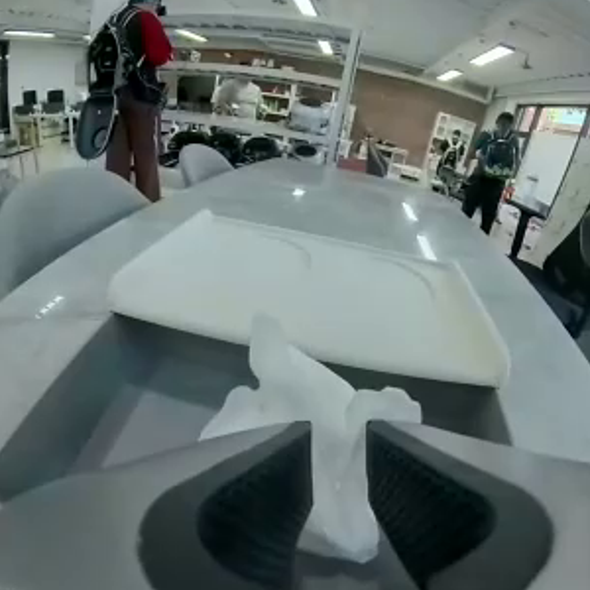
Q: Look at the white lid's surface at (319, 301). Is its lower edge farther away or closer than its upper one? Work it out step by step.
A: Normal (right, down, forward): (0.11, -0.80, -0.59)
Result: closer
